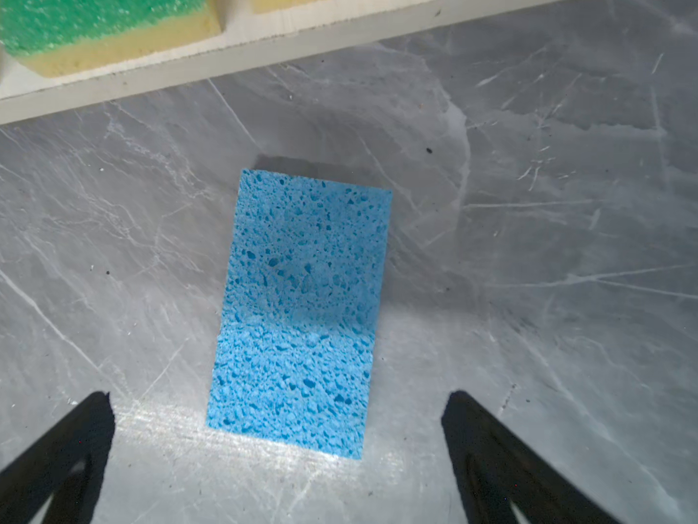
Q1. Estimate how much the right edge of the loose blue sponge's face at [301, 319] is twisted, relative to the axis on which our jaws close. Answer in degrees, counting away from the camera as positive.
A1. -5

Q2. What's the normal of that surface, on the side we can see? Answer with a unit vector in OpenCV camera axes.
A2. x=0.12, y=0.04, z=-0.99

